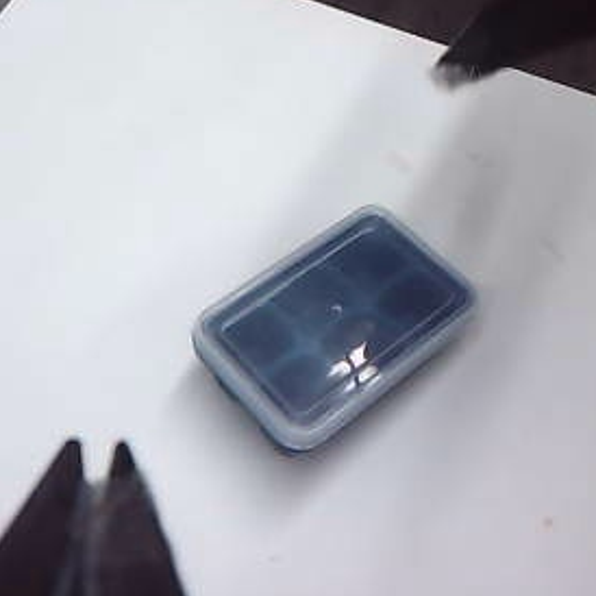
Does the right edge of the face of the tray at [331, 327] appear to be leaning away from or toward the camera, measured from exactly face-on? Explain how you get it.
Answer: Normal (right, down, forward): x=0.15, y=-0.60, z=-0.78
Result: away
